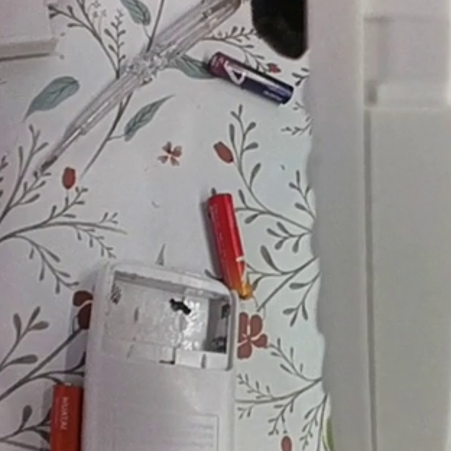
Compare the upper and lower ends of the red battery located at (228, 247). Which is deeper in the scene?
Upper.
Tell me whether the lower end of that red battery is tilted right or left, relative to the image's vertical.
Right.
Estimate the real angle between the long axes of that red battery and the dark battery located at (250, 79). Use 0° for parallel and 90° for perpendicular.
71°.
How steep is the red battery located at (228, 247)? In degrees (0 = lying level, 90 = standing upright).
1°.
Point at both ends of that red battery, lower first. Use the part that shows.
(240, 300) and (218, 193)
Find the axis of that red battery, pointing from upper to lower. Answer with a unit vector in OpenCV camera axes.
(0.20, 0.95, -0.24)
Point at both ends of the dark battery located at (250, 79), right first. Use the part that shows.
(290, 98) and (209, 60)
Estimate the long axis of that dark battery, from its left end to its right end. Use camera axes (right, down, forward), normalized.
(0.88, 0.26, 0.39)
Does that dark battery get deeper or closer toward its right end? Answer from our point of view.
Deeper.
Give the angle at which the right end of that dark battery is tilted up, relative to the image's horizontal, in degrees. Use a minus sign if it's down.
-25
